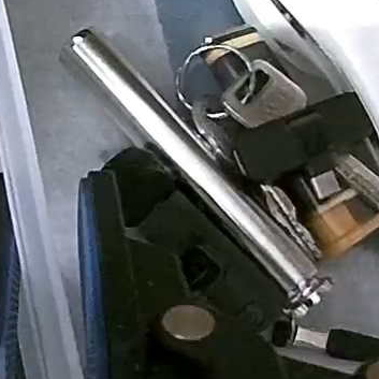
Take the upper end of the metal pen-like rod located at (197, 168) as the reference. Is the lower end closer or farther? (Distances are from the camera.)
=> Closer
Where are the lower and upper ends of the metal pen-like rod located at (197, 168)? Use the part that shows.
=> (319, 299) and (74, 36)
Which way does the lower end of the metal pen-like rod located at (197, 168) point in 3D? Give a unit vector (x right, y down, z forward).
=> [0.67, 0.73, -0.16]
